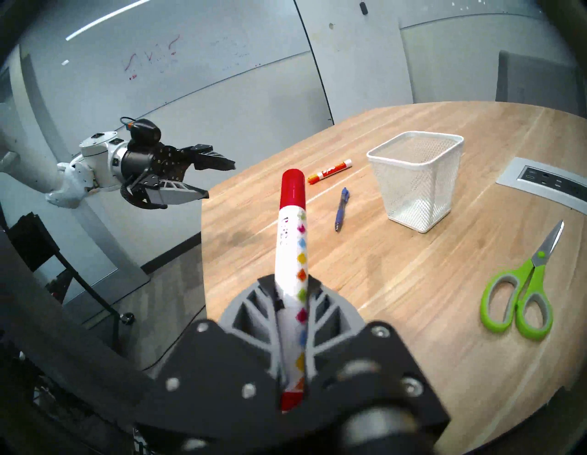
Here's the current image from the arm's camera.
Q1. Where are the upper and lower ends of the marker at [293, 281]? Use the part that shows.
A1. [293, 169] and [292, 410]

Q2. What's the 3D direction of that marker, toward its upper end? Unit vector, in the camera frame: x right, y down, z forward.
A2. [0.00, -0.84, 0.54]

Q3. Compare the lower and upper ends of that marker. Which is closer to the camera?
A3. lower

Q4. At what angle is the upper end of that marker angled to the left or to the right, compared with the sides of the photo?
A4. 0°

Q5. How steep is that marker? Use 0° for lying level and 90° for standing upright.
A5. 22°

